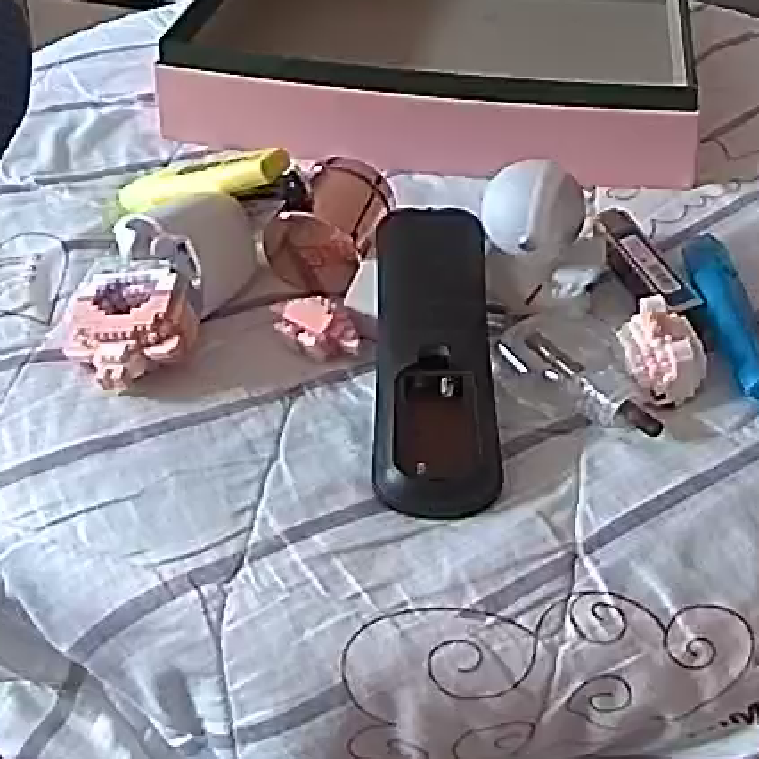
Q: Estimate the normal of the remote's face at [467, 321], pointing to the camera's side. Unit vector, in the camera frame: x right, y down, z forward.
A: (0.03, -0.58, -0.81)
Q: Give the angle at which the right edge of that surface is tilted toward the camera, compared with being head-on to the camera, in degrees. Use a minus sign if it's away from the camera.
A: -6
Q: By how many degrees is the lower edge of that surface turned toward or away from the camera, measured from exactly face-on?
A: 39° toward
